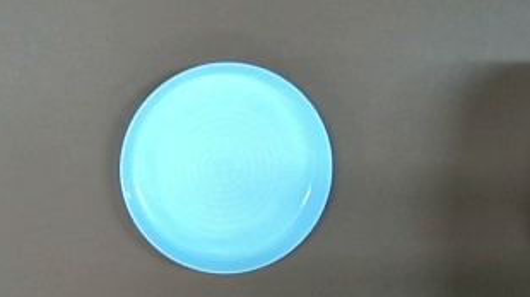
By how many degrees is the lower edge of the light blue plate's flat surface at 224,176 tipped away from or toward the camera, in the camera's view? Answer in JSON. {"direction": "away", "degrees": 6}
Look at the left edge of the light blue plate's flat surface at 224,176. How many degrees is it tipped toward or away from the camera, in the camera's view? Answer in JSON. {"direction": "toward", "degrees": 7}
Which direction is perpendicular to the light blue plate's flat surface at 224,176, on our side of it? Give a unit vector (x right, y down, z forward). x=0.18, y=0.05, z=-0.98
